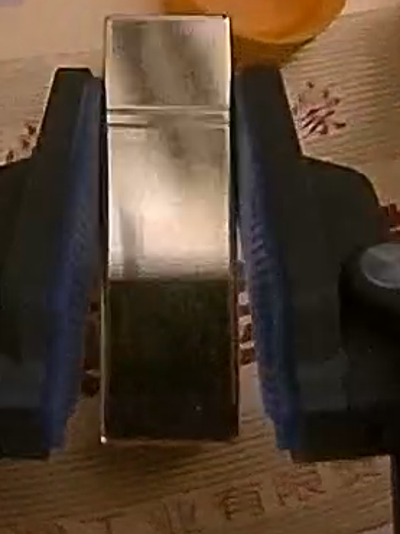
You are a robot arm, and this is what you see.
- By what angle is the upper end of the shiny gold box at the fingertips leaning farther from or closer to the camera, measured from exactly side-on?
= Farther by 9 deg
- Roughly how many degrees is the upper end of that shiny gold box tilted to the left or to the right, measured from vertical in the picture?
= 0 deg
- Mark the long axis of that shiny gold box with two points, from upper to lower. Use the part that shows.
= <167, 15> and <170, 442>
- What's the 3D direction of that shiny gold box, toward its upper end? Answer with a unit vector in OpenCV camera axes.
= x=-0.02, y=-0.99, z=0.11
